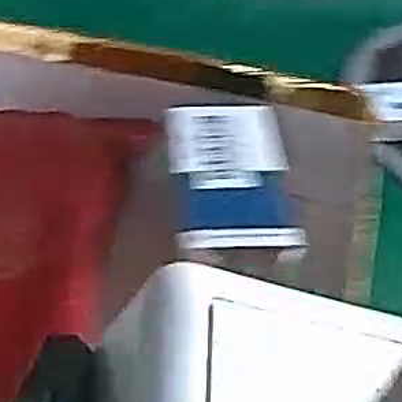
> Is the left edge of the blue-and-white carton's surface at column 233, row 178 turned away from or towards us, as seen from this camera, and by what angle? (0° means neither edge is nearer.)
5 degrees towards us
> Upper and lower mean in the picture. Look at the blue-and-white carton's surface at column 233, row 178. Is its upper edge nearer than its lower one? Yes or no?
no
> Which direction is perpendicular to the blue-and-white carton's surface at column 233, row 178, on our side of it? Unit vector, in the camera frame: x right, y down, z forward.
(0.03, -0.75, -0.67)
